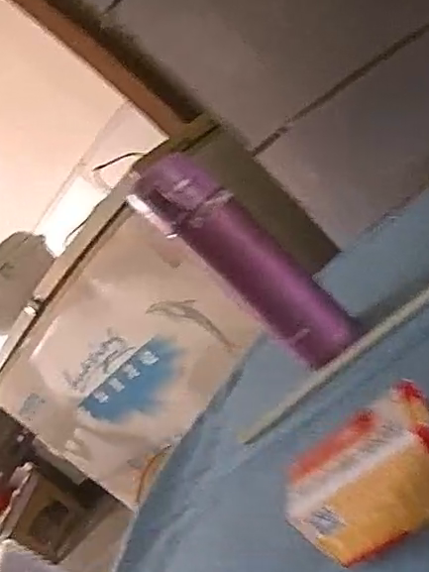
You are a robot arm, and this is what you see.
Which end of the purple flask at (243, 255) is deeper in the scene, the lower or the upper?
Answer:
lower
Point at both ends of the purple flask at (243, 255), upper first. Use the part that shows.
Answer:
(148, 158) and (337, 355)
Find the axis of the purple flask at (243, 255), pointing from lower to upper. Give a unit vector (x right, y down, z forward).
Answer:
x=-0.69, y=-0.71, z=-0.15
